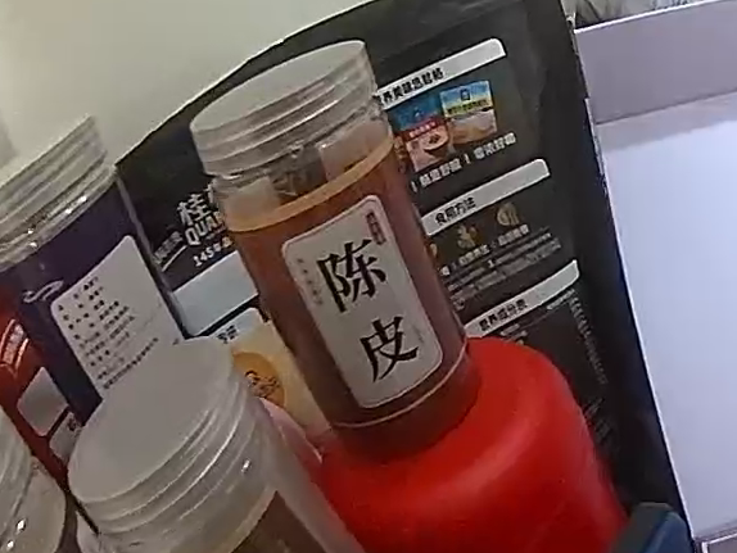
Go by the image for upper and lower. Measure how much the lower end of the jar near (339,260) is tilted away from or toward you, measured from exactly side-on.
away by 19°
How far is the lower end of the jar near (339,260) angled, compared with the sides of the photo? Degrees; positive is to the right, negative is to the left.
21
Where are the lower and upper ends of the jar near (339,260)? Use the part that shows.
(424,446) and (276,66)
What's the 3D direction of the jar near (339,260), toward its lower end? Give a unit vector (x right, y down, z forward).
[0.38, 0.86, 0.34]
